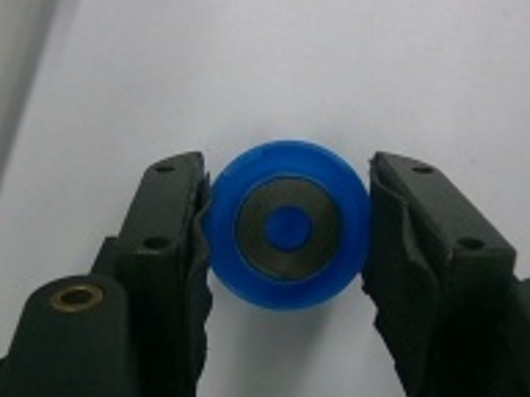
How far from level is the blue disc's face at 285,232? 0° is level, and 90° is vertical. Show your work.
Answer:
Normal (right, down, forward): x=-0.01, y=0.20, z=-0.98
Up: x=0.07, y=-0.04, z=-1.00
Result: 14 degrees
